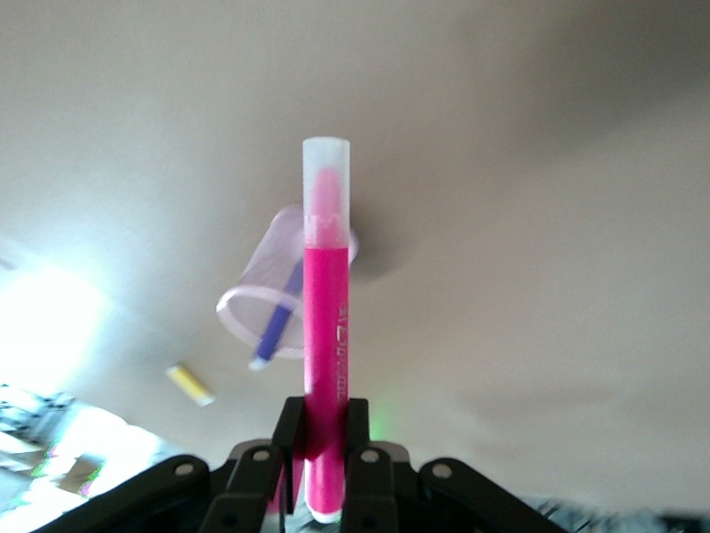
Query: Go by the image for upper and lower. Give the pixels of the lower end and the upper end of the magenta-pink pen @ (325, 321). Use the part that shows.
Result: (326, 522) and (325, 138)
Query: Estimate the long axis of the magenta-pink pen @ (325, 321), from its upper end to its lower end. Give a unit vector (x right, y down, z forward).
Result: [0.00, 1.00, 0.06]
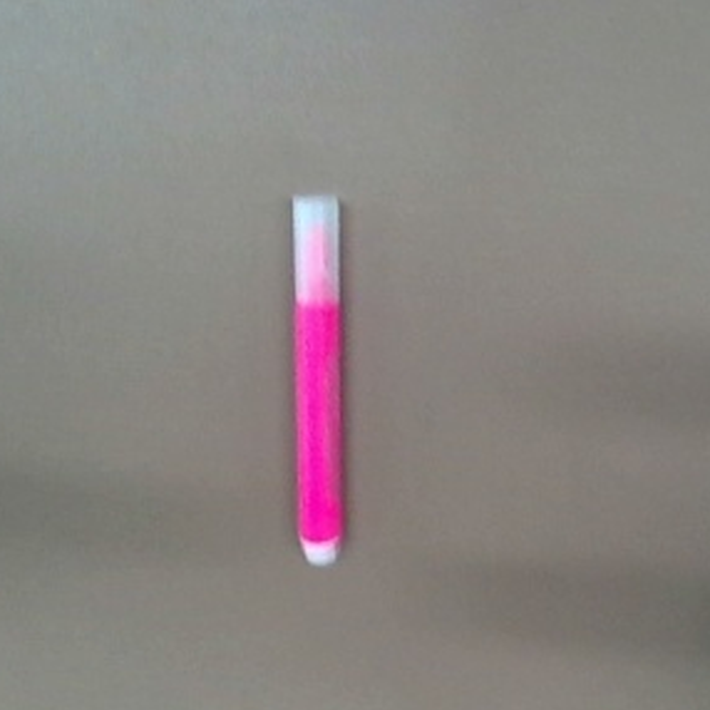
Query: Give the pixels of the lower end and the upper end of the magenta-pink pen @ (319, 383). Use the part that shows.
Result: (321, 564) and (317, 197)
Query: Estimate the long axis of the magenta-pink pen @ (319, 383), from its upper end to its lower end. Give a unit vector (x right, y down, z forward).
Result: [0.00, 0.99, 0.16]
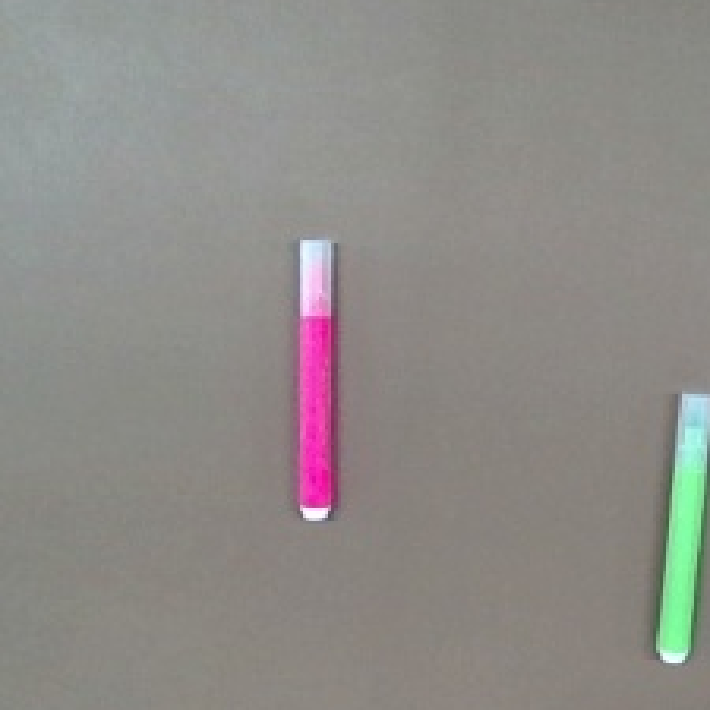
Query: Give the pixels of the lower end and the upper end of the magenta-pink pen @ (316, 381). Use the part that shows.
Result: (314, 519) and (318, 241)
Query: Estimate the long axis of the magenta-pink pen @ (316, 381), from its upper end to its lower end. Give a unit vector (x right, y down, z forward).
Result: [-0.02, 1.00, 0.05]
